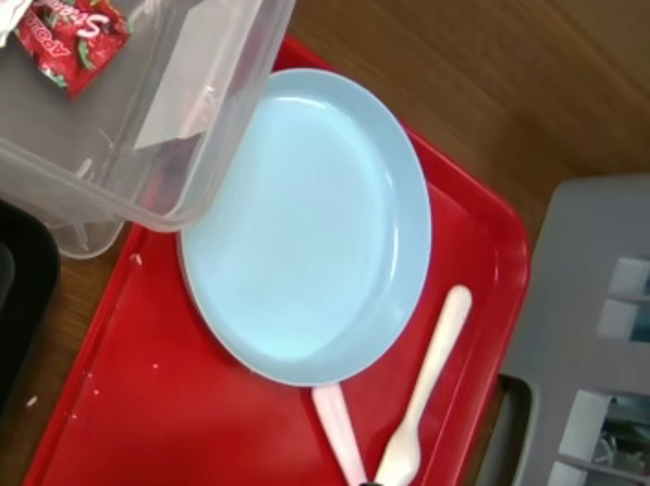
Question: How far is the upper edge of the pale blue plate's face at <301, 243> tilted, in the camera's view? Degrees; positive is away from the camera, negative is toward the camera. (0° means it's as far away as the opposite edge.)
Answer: 4

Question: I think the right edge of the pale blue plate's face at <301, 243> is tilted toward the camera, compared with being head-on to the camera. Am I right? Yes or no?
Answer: No

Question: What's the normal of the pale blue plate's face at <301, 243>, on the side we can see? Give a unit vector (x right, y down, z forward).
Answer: (0.68, -0.05, -0.73)

